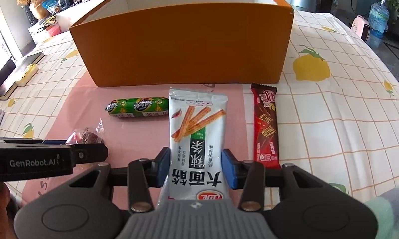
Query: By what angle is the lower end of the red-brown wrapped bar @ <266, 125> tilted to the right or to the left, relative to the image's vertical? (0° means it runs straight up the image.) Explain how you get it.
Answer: Ends: lower <266, 168>; upper <264, 83>
Result: 2° right
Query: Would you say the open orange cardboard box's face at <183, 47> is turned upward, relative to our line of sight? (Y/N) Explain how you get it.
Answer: Normal (right, down, forward): (-0.06, 0.79, -0.61)
Result: N
